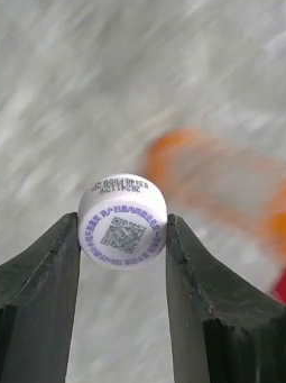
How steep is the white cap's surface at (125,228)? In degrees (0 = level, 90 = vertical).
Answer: 36 degrees
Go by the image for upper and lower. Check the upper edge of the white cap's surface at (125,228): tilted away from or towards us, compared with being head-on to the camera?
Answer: towards
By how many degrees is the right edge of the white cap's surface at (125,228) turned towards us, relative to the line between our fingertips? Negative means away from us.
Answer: -1
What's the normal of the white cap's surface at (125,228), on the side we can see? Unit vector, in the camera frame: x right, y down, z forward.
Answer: [0.02, 0.52, -0.85]
